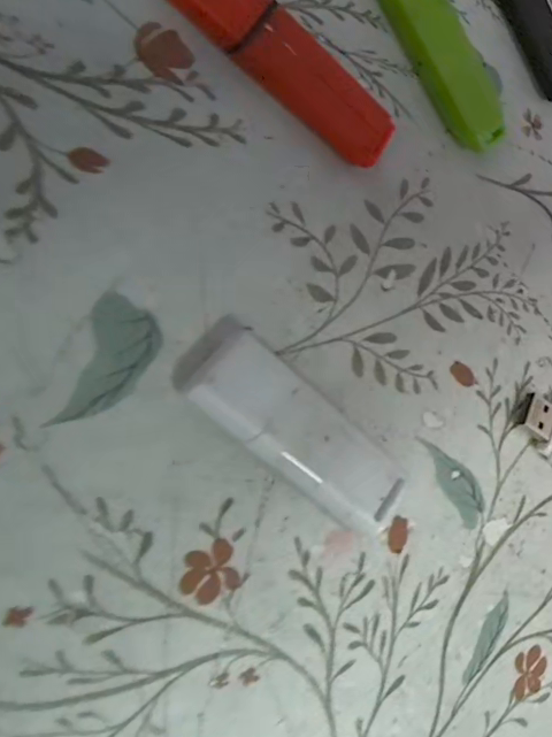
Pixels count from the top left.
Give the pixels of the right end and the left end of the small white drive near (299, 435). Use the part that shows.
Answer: (397, 516) and (191, 344)
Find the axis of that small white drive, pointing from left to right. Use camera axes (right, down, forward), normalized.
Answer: x=0.67, y=0.69, z=0.28
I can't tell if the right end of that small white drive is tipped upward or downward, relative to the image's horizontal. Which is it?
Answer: down
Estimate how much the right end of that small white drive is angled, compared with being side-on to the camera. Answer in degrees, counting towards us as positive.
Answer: -20
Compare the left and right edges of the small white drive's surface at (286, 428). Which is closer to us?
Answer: left
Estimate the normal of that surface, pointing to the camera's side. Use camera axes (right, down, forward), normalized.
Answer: x=0.46, y=-0.10, z=-0.88
